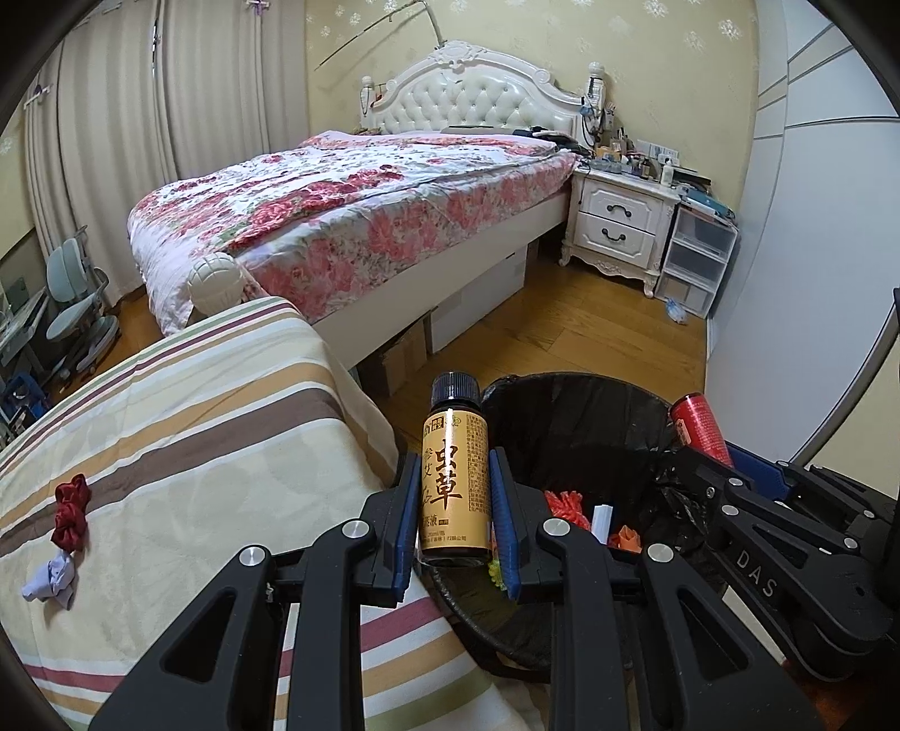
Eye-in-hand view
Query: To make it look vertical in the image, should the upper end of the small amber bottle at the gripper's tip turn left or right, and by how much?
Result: 0 deg
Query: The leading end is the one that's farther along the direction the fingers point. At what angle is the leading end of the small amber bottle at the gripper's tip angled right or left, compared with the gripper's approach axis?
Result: 0 deg
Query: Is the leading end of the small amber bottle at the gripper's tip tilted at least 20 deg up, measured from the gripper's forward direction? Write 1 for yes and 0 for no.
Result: 1
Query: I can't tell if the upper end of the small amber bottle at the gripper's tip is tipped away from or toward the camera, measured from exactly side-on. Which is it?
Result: away from the camera
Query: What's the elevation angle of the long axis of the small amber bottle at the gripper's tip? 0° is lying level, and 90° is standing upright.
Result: 6 deg
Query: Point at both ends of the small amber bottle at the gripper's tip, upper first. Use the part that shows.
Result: (455, 371) and (456, 566)
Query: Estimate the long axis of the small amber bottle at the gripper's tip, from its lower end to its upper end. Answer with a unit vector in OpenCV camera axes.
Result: [0.01, -0.74, 0.67]
